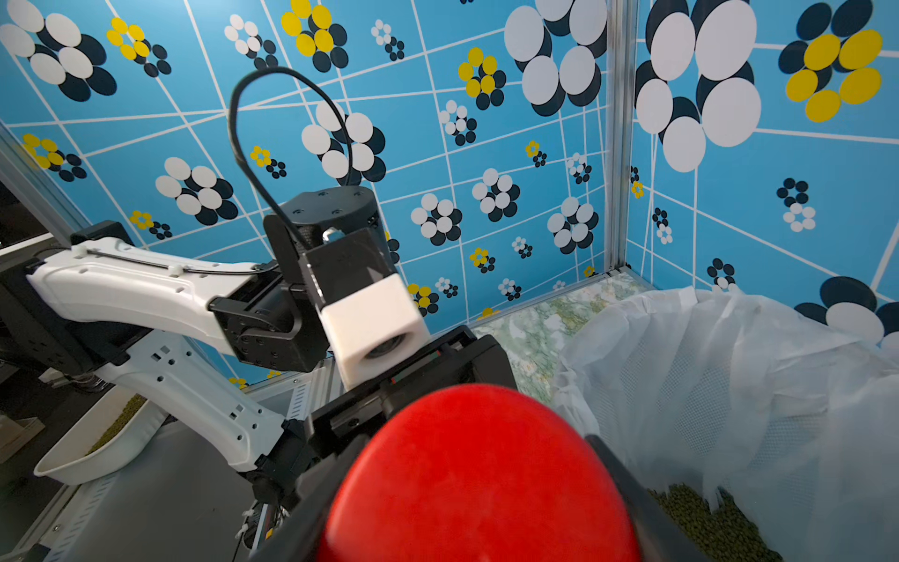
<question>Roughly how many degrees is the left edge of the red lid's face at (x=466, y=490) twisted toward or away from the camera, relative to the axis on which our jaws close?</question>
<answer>2 deg toward</answer>
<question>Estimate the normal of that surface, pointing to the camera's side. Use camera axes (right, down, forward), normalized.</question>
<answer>x=-0.01, y=-0.62, z=-0.78</answer>
